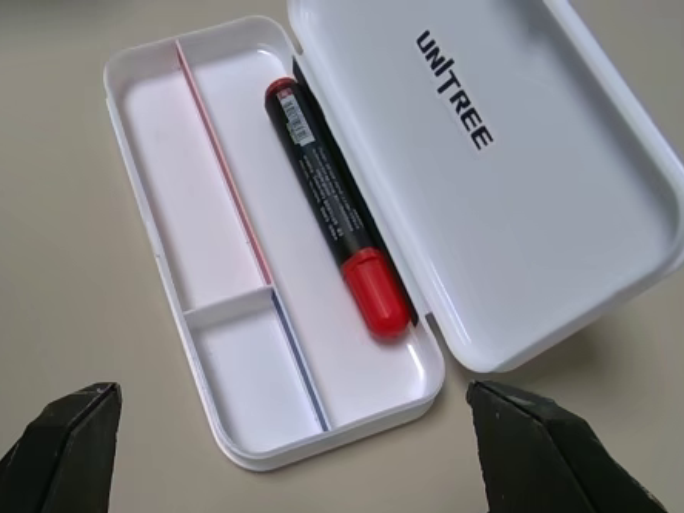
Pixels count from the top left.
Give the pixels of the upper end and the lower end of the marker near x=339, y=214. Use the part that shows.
x=274, y=83 and x=399, y=337
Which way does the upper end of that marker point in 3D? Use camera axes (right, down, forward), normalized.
(-0.40, -0.82, 0.40)
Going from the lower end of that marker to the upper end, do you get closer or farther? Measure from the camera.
farther
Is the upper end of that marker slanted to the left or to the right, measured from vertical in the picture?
to the left
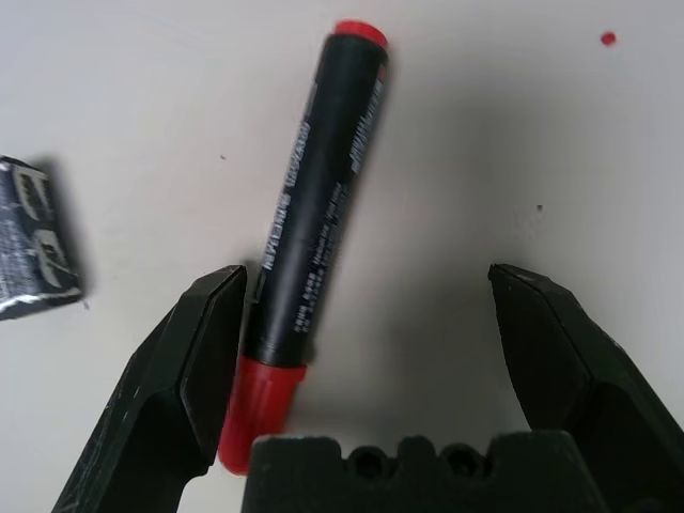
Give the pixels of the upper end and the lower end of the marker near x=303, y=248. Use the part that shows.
x=365, y=23 and x=241, y=474
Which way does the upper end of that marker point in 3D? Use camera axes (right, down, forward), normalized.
(0.26, -0.96, 0.01)
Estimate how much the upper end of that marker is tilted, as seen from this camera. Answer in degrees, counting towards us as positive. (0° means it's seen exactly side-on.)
0
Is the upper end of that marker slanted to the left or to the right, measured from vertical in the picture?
to the right
